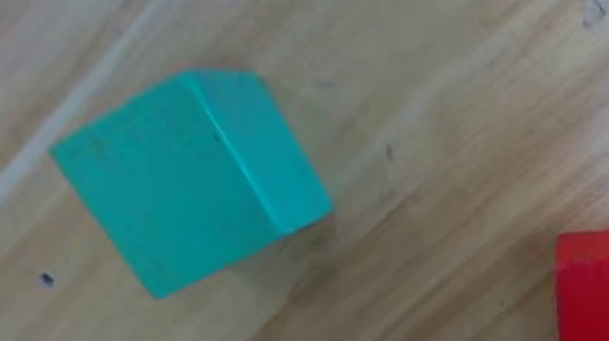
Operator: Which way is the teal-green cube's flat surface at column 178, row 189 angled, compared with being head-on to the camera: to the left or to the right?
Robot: Left
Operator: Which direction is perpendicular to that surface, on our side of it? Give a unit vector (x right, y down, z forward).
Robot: x=-0.33, y=0.10, z=-0.94
